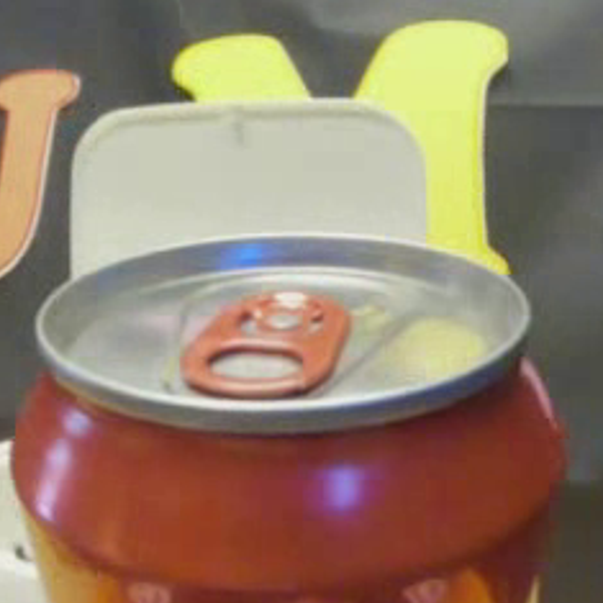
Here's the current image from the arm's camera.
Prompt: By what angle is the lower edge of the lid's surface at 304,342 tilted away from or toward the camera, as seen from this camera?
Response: 62 deg toward the camera

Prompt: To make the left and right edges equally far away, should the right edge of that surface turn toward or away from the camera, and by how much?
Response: turn it 6 deg away from the camera

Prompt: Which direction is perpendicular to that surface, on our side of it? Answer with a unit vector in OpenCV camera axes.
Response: [-0.05, -0.91, -0.41]

